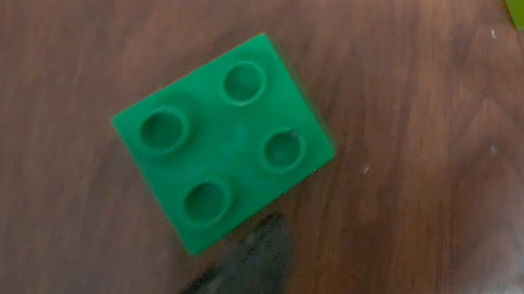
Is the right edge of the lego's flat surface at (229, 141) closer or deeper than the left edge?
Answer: closer
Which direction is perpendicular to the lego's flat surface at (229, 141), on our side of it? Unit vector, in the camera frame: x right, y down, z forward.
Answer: [-0.16, 0.07, -0.99]
